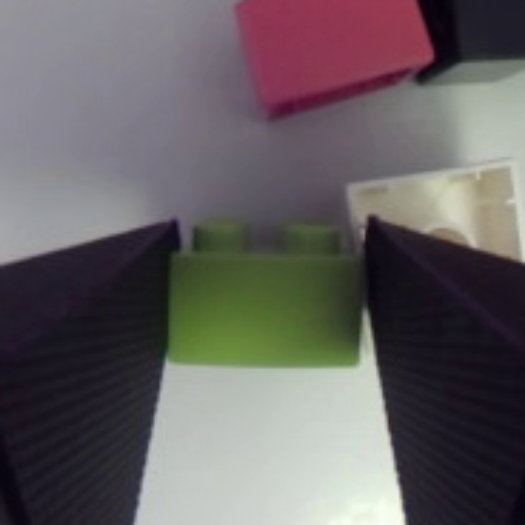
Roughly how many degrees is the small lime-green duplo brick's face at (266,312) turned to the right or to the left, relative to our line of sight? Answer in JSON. {"direction": "left", "degrees": 2}
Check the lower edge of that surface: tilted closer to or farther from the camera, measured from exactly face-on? Farther
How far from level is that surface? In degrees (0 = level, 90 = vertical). 4°
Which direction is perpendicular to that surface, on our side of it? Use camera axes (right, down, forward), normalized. x=-0.03, y=0.19, z=-0.98
